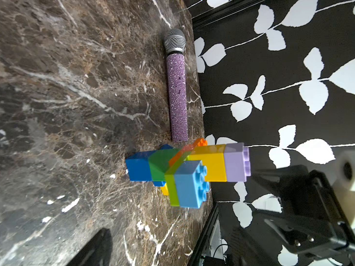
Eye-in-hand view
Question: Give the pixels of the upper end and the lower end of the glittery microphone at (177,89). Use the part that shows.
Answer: (174,28) and (180,141)

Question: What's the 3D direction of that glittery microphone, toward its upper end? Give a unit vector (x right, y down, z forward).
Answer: (-0.05, -1.00, 0.03)

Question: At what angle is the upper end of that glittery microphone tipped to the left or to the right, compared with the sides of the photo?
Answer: Left by 3 deg

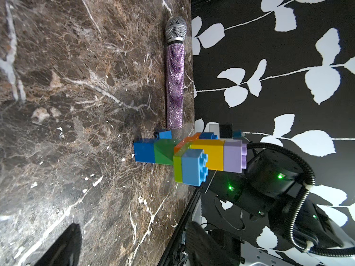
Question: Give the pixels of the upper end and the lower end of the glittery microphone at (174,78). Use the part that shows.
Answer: (175,16) and (173,129)

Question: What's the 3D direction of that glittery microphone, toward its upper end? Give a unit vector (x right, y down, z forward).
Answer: (0.02, -1.00, -0.09)

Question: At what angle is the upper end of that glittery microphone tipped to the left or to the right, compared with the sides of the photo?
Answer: Right by 1 deg

